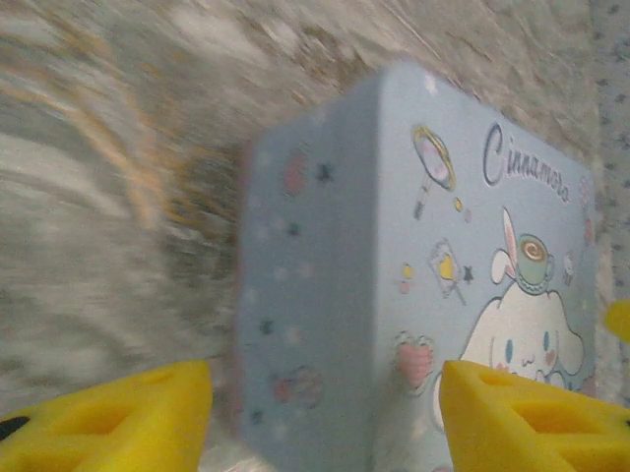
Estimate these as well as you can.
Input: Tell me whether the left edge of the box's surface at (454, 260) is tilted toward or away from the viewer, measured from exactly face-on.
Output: Toward
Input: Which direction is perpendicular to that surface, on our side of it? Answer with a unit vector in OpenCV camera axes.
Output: (0.63, -0.02, -0.77)
